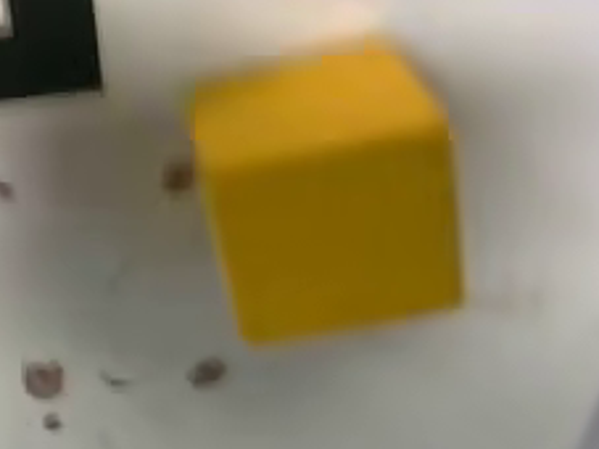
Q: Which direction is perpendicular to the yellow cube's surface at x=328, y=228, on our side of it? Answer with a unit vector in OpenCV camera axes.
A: x=0.17, y=0.47, z=-0.87
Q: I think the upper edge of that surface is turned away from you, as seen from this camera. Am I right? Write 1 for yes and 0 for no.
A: 0
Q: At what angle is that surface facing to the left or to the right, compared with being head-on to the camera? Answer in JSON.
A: {"direction": "right", "degrees": 12}
